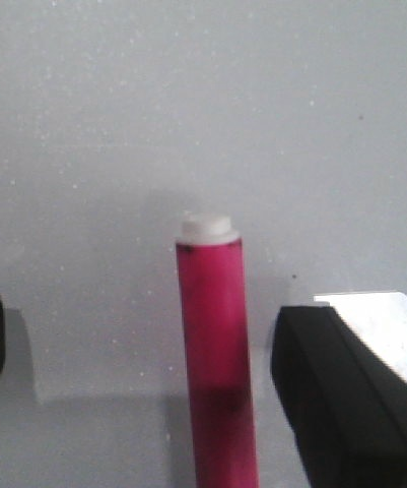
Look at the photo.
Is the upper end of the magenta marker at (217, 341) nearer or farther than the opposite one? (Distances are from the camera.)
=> Nearer.
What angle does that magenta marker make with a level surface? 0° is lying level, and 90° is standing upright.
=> 4°.
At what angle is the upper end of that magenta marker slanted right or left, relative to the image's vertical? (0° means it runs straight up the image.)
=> 5° left.
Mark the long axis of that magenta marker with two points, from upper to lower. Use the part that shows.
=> (206, 214) and (229, 487)
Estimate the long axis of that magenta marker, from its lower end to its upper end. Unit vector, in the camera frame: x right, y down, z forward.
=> (-0.08, -0.97, -0.22)
